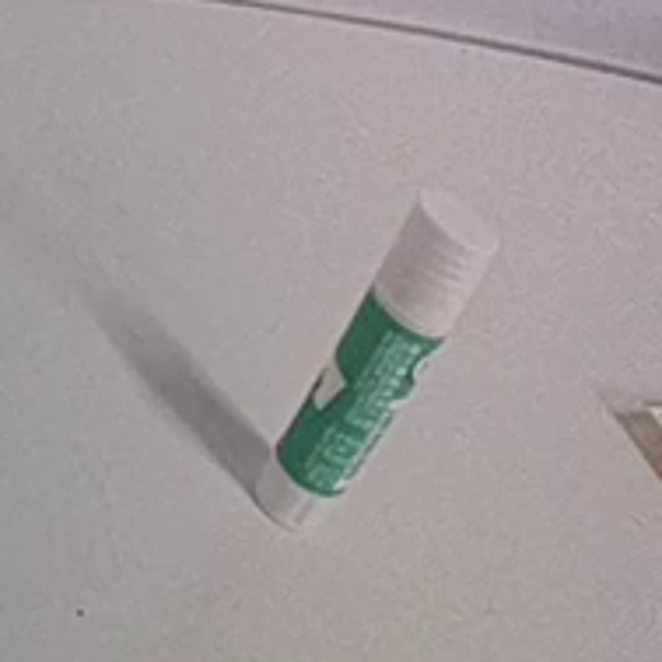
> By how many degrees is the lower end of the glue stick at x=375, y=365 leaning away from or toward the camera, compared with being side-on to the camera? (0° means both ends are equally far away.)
Away from the camera by 31 degrees.
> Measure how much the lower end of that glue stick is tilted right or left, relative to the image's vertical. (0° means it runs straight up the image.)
Left by 32 degrees.
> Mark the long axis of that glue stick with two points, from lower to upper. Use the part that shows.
x=274, y=518 and x=468, y=205
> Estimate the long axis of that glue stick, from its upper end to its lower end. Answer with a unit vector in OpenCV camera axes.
(-0.46, 0.73, 0.51)
